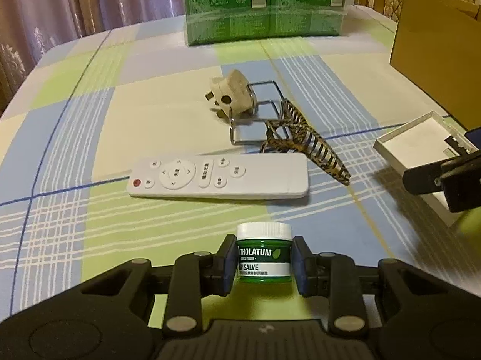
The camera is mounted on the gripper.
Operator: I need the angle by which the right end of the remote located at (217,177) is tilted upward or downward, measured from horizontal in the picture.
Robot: 0°
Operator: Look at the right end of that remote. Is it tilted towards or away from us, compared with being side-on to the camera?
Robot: Towards
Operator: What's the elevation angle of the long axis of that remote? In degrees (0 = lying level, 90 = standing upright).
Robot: 6°
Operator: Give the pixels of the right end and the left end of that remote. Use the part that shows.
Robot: (308,177) and (126,176)
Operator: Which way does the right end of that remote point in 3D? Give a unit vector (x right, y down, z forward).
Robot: [0.98, 0.01, -0.20]
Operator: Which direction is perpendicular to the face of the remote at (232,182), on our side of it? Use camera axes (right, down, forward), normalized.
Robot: [-0.15, -0.62, -0.77]
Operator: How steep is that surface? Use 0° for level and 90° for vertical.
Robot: 6°
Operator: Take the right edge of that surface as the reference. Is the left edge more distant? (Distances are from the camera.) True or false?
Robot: True
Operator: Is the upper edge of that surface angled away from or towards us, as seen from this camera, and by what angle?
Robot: Away by 39°
